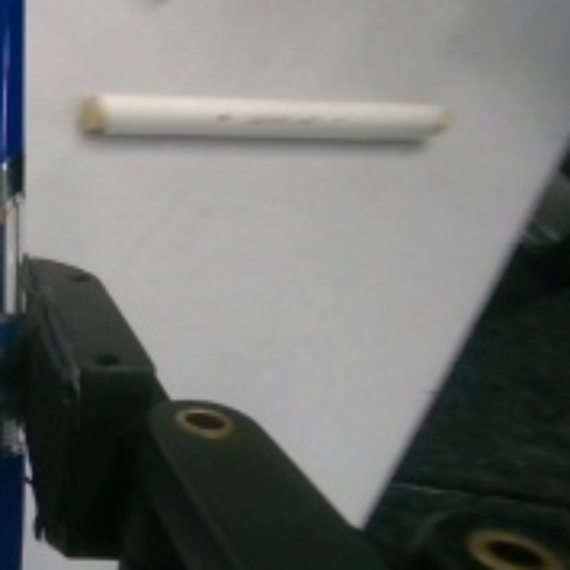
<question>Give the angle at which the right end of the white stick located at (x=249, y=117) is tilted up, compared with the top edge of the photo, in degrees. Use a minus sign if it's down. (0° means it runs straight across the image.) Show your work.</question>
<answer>Ends: right (x=447, y=124); left (x=81, y=112)
Result: -2</answer>
